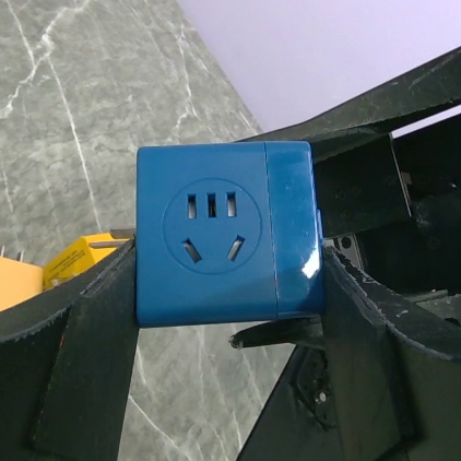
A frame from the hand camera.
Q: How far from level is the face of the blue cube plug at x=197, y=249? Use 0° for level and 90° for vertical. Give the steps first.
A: Normal (right, down, forward): (-0.01, -0.21, -0.98)
Up: (0.72, -0.45, -0.54)
Result: 52°
